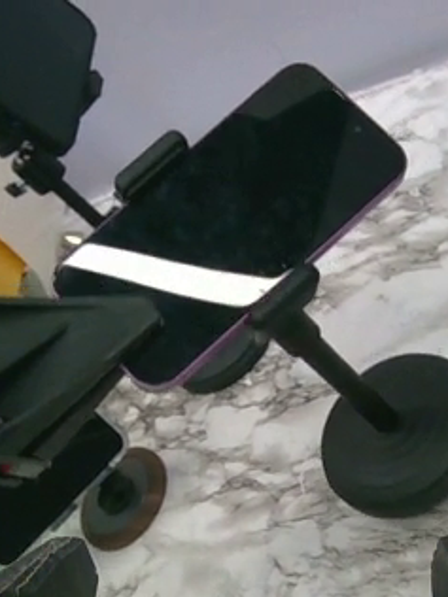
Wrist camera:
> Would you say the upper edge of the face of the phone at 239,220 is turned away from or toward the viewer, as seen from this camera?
away
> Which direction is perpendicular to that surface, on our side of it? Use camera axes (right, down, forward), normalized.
x=-0.10, y=-0.33, z=-0.94
